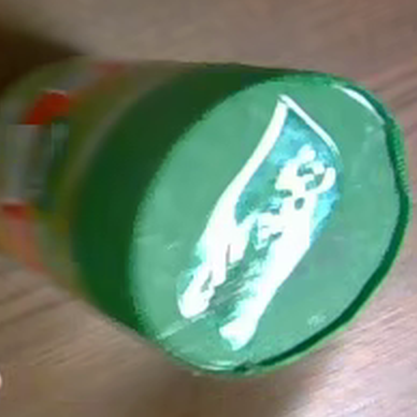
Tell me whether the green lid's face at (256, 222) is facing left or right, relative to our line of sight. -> Right.
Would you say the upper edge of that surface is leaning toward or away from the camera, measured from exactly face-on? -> Toward the camera.
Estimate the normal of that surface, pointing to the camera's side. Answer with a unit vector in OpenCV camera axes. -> (0.63, 0.24, -0.74)
